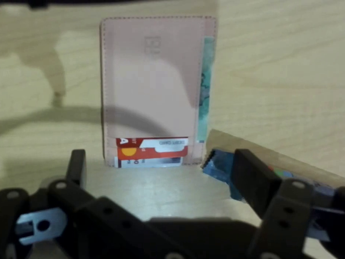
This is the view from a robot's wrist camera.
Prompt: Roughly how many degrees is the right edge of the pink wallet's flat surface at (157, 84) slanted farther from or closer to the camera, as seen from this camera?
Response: farther by 11 degrees

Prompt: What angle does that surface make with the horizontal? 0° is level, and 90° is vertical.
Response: 4 degrees

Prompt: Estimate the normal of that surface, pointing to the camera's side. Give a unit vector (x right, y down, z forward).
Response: x=0.23, y=0.26, z=-0.94

